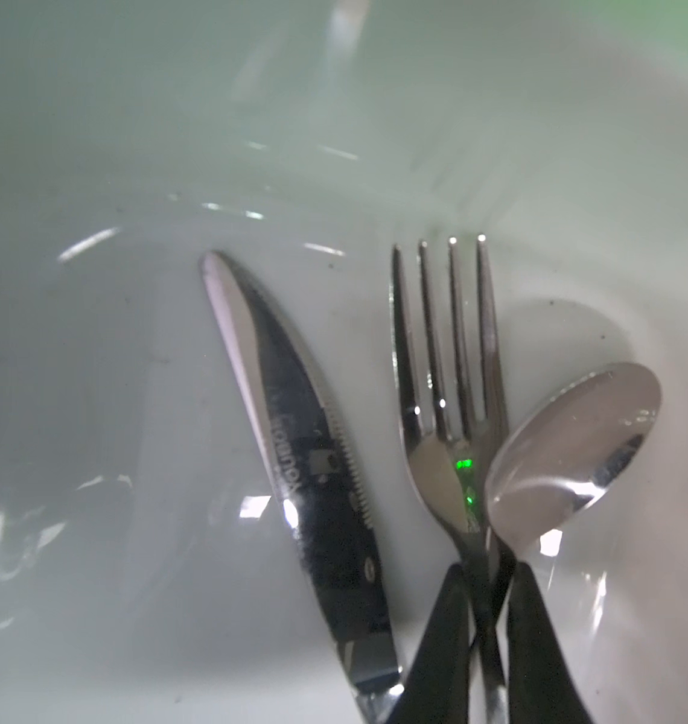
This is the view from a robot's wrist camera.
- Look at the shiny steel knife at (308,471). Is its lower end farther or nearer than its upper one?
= farther
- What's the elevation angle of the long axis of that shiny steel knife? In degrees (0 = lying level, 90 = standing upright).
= 1 degree
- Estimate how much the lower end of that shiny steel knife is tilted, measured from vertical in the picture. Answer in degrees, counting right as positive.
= 19
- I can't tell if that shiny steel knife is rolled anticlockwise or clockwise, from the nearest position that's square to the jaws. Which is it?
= anticlockwise
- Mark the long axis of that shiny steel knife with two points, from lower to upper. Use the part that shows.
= (392,712) and (230,248)
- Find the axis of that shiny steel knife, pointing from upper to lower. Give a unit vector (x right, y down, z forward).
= x=0.30, y=0.95, z=0.12
